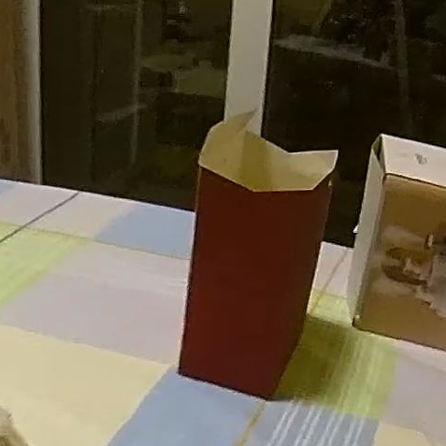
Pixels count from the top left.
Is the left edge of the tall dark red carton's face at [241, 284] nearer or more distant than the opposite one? More distant
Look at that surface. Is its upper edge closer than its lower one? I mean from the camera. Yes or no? Yes
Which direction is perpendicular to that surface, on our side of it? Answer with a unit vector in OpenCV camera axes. x=-0.23, y=0.32, z=-0.92
